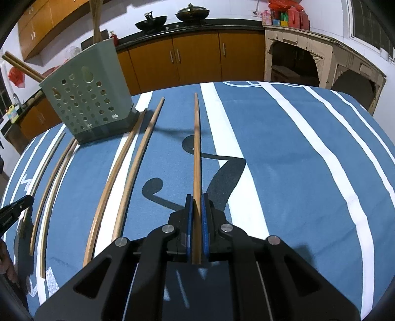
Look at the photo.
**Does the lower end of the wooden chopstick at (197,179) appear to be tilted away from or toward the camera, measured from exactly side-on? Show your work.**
Ends: lower (197,264); upper (197,93)
Axis, upper to lower (right, down, forward): x=0.00, y=0.75, z=-0.67
Result: Toward

